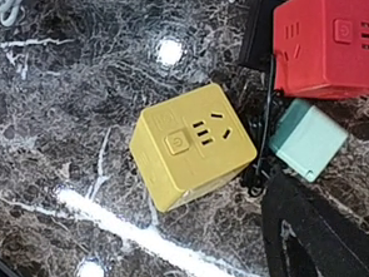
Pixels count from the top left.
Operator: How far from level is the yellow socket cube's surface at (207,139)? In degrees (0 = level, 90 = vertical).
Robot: 43 degrees.
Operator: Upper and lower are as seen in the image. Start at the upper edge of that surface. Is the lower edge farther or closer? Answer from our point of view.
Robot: Closer.
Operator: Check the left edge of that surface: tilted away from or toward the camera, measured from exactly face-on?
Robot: Toward.
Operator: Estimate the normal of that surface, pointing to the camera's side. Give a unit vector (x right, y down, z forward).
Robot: (0.24, -0.38, -0.89)
